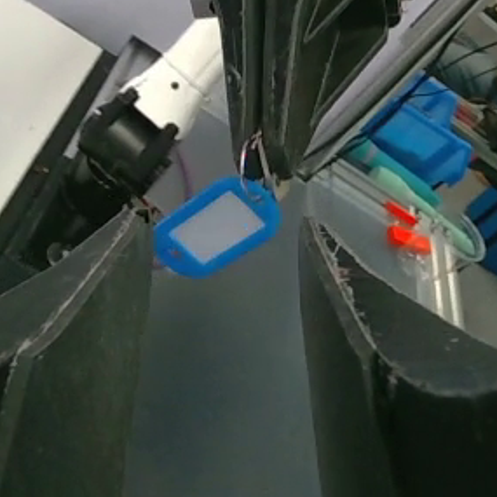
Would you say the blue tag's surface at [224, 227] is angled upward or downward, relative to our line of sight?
down

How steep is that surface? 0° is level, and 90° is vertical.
82°

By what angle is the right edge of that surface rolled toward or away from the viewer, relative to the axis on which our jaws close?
4° toward

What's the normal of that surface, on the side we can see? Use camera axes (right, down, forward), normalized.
(-0.08, 0.61, -0.79)

